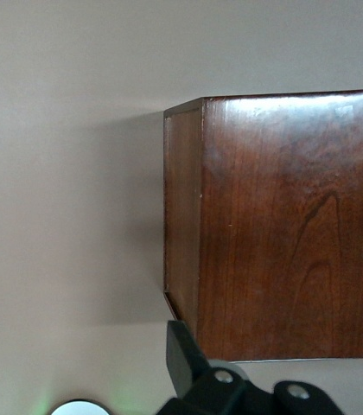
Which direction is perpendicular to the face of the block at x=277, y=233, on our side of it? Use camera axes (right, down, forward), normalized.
x=0.24, y=0.20, z=-0.95
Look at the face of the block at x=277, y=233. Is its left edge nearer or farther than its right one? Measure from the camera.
nearer
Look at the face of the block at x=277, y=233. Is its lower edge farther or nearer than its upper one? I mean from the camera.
farther
